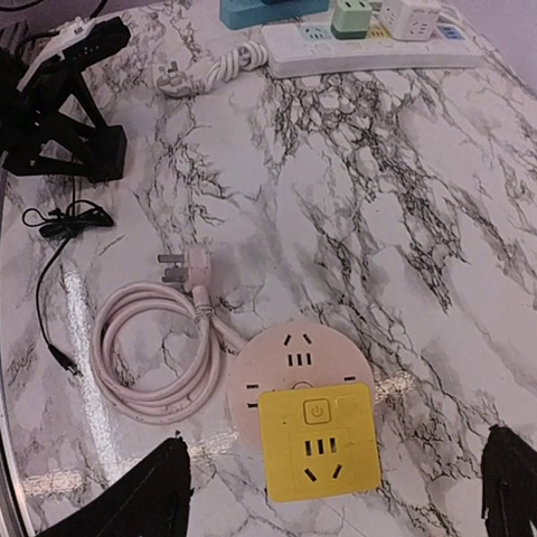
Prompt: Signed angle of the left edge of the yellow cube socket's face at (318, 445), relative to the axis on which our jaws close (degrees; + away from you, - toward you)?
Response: -9

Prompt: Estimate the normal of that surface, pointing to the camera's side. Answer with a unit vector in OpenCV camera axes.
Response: (0.01, -0.38, -0.93)

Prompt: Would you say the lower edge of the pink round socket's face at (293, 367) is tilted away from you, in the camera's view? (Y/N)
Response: N

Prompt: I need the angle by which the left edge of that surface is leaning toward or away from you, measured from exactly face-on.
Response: 4° toward

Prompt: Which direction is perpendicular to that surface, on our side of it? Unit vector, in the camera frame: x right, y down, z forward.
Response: (0.02, -0.41, -0.91)

